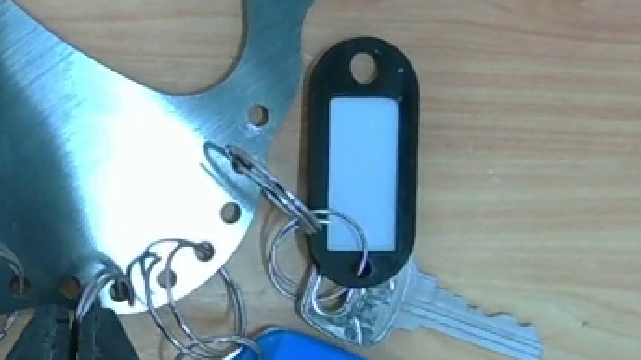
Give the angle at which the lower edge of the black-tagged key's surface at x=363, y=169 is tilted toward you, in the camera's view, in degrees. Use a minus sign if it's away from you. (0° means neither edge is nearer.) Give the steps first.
Normal (right, down, forward): [0.29, 0.00, -0.96]
Result: 1

